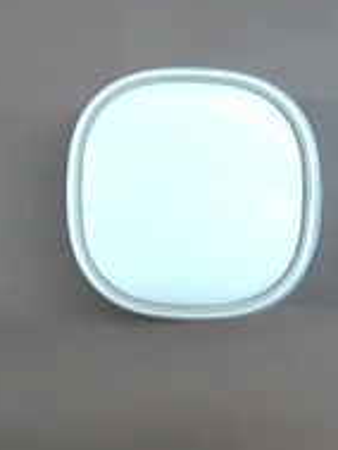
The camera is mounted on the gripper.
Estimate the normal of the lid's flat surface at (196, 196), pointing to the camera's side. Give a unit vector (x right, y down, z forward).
x=-0.11, y=0.01, z=-0.99
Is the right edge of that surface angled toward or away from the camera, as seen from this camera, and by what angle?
toward the camera by 4°
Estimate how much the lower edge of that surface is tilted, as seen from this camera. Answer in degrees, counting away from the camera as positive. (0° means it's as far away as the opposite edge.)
-1
